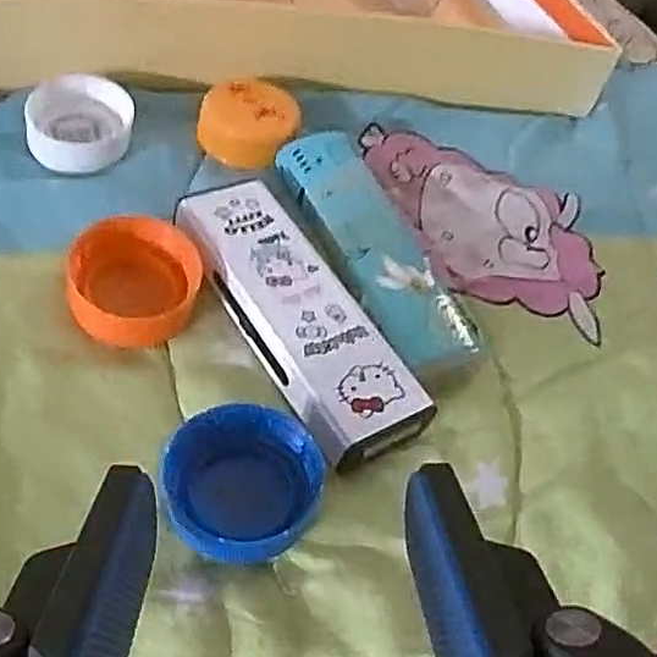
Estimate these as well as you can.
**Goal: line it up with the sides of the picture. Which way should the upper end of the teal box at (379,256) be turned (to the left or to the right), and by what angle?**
Turn it 32° right

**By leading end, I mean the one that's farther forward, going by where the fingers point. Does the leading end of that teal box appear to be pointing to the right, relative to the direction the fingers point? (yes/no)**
No

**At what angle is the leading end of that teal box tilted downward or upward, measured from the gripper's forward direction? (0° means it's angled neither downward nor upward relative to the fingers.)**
38° up

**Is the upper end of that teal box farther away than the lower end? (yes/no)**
Yes

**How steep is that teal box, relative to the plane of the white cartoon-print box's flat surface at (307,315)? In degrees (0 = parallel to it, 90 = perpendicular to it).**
0°

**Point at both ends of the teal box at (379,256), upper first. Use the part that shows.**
(301,135) and (454,378)

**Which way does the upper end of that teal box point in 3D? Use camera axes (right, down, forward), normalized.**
x=-0.41, y=-0.77, z=0.49

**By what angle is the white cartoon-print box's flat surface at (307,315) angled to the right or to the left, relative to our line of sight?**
16° right

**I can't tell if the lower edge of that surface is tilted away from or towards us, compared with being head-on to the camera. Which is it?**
Towards

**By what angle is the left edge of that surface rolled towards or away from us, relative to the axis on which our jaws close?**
11° towards

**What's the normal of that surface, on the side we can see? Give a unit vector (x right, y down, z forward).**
x=0.24, y=-0.61, z=-0.76

